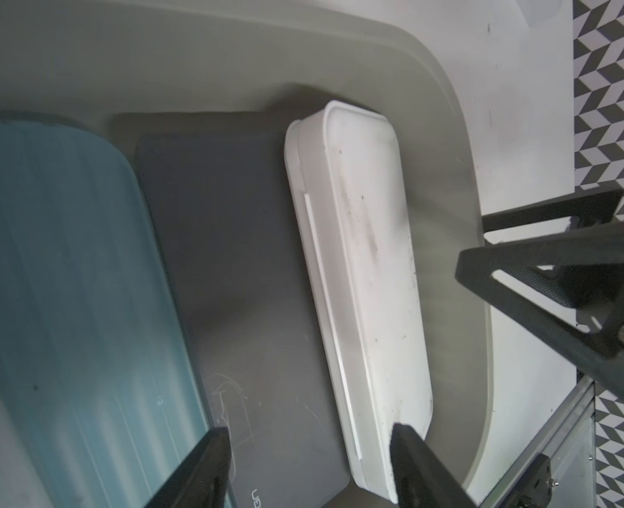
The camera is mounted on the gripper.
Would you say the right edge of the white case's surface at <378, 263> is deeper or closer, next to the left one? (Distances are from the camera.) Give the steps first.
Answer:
Normal (right, down, forward): (0.70, -0.02, -0.72)
Result: Deeper.
